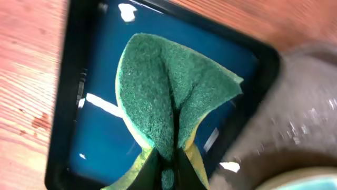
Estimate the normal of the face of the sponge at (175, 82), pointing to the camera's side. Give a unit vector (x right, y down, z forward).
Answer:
x=0.11, y=-0.15, z=-0.98
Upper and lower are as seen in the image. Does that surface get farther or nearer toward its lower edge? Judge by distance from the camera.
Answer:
Nearer.
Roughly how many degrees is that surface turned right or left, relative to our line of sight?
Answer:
9 degrees right.
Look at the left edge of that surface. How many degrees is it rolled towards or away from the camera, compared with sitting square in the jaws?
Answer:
7 degrees towards.
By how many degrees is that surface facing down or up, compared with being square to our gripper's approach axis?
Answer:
35 degrees up.
